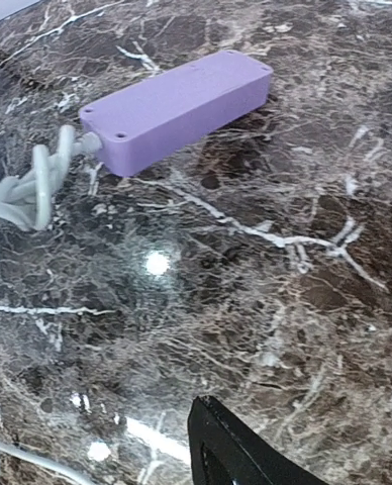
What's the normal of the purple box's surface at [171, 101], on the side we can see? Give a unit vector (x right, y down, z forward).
(0.11, -0.53, -0.84)

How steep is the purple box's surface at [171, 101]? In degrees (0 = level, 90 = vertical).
31°

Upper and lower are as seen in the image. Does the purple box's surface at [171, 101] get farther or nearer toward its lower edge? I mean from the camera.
nearer

